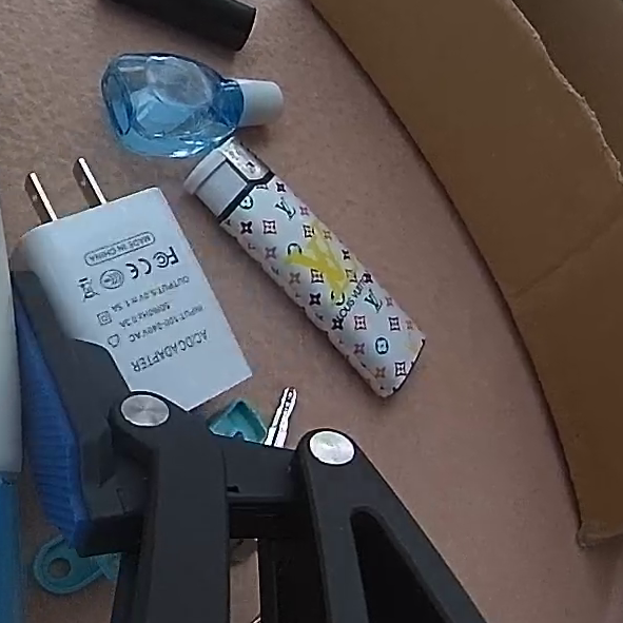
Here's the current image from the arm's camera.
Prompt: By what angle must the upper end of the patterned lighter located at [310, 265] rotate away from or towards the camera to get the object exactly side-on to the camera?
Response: Turn it away from the camera by 7 degrees.

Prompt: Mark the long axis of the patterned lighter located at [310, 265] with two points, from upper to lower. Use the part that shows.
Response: [203, 158] and [409, 376]

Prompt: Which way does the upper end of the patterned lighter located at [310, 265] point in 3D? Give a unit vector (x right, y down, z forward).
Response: [-0.70, -0.70, -0.16]

